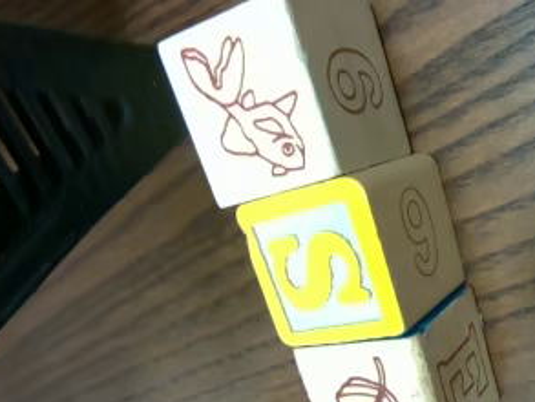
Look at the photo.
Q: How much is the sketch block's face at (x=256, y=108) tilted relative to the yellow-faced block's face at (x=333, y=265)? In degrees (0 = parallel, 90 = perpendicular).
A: 1 deg.
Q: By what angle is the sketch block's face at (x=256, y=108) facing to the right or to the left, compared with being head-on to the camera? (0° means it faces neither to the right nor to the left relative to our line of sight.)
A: 37 deg left.
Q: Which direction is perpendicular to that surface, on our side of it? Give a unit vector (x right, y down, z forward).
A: [-0.59, 0.20, -0.78]
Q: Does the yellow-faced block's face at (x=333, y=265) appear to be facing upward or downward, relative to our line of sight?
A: Down.
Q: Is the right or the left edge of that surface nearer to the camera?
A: Right.
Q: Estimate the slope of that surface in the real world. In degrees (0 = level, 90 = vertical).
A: 2 deg.
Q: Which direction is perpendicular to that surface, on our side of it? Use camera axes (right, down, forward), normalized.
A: [-0.60, 0.18, -0.78]
